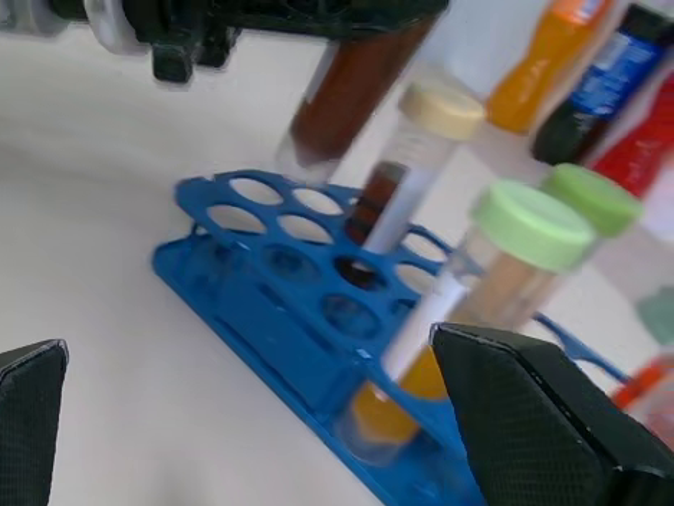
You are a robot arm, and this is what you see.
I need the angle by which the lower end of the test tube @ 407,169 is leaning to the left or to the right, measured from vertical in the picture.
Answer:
29° left
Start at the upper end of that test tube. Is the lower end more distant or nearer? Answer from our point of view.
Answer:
more distant
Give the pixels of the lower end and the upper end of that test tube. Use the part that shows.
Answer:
363,247 and 456,82
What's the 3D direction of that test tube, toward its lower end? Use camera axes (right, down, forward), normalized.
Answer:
(-0.40, 0.78, 0.48)
